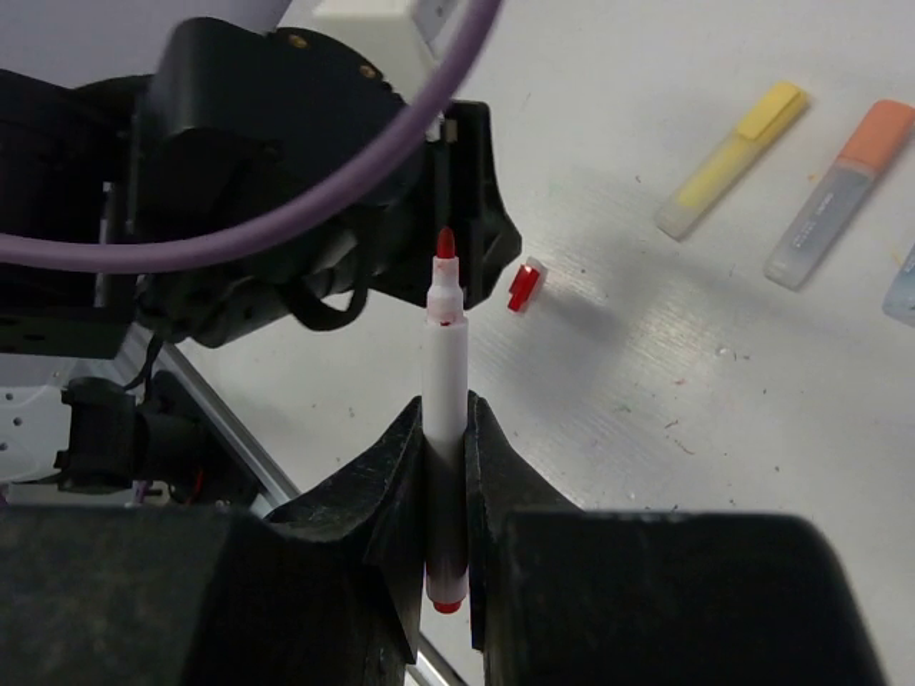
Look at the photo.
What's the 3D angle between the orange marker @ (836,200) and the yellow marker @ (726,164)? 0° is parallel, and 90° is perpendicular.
10 deg
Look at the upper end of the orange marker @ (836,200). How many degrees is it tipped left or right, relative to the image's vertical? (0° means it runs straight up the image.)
36 deg right
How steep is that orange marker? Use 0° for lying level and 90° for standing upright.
4 deg
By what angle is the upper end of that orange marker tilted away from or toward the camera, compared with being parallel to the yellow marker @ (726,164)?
2 deg away from the camera
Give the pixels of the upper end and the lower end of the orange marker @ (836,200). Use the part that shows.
(905,104) and (777,282)
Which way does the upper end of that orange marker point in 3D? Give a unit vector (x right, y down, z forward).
x=0.52, y=-0.83, z=-0.18
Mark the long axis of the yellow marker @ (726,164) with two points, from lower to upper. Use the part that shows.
(664,232) and (798,86)
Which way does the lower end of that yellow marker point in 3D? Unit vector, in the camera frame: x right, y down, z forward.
x=-0.63, y=0.73, z=0.27
